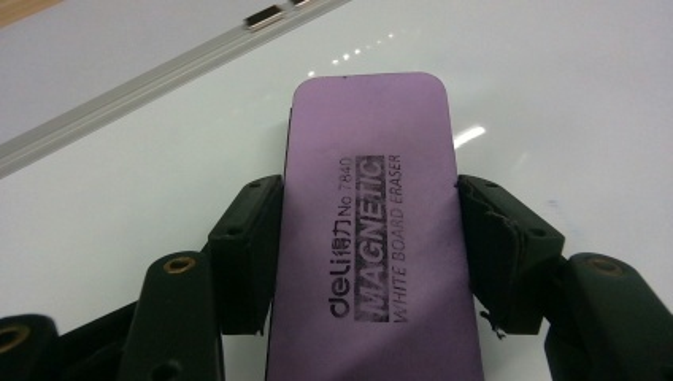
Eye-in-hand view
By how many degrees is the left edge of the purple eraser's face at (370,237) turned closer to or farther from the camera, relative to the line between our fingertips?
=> 4° farther
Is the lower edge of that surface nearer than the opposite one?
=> Yes
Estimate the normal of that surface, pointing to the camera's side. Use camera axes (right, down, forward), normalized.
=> x=-0.07, y=-0.42, z=-0.91
